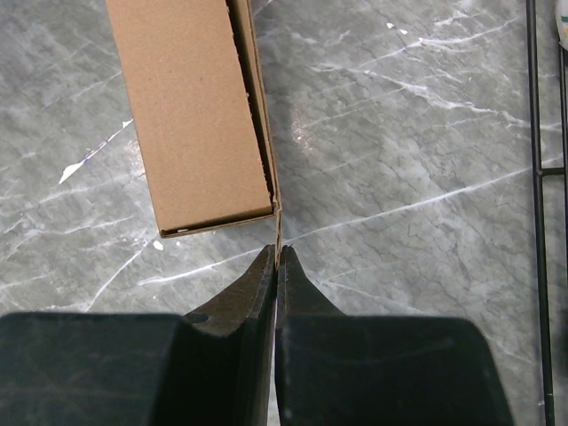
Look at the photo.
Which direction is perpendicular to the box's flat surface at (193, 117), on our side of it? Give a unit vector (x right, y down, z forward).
(-0.01, -0.01, -1.00)
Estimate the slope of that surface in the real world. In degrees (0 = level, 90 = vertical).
4 degrees
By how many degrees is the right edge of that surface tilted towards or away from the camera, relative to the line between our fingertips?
1 degree away
